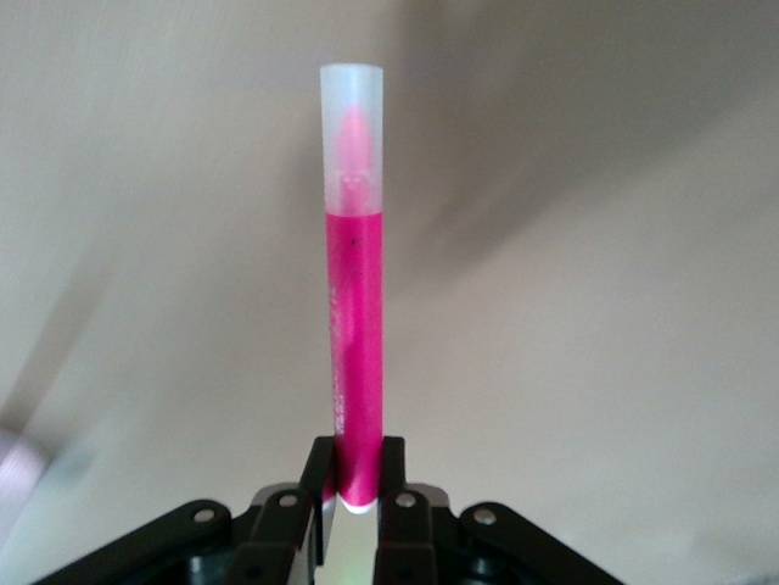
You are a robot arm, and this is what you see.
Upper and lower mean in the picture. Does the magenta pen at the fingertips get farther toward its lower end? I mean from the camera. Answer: Yes.
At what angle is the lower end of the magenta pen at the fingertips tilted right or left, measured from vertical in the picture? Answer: Right by 1°.
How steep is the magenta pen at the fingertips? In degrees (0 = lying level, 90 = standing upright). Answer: 26°.
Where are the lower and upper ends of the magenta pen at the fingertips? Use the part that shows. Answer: (360, 512) and (350, 64)
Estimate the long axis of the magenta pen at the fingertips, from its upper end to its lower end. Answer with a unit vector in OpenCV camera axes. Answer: x=0.00, y=0.97, z=0.25
